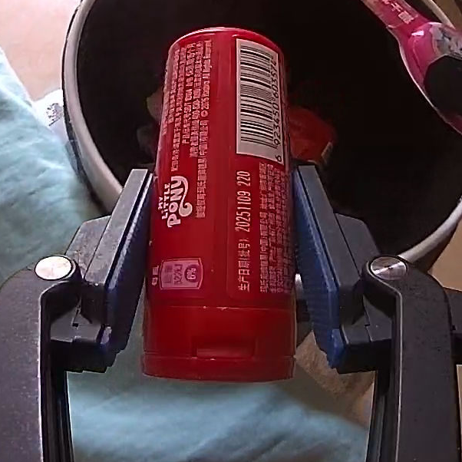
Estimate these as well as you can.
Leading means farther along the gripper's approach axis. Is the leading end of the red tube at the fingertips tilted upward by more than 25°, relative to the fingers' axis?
Yep
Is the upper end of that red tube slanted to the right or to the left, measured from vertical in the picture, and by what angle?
3° right
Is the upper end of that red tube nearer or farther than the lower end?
Farther
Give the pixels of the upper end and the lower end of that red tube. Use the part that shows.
x=228, y=27 and x=212, y=382
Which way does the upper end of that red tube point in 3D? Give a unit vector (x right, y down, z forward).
x=0.03, y=-0.97, z=0.24
